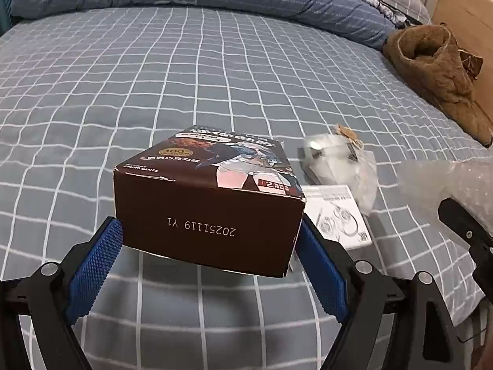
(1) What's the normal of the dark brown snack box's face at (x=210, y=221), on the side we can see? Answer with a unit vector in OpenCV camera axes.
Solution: (-0.02, 0.27, -0.96)
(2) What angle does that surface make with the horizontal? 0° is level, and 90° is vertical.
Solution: 54 deg.
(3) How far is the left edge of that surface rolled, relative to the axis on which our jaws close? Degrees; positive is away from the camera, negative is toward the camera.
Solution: 11
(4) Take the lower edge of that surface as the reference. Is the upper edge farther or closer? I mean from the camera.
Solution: Closer.
